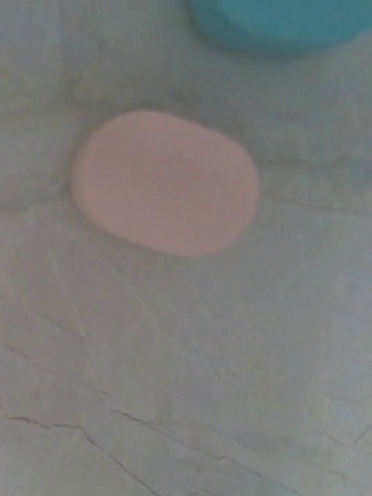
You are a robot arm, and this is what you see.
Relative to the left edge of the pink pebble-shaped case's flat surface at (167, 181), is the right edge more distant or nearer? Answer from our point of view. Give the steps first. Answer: Normal (right, down, forward): x=0.34, y=0.14, z=-0.93
Result: More distant
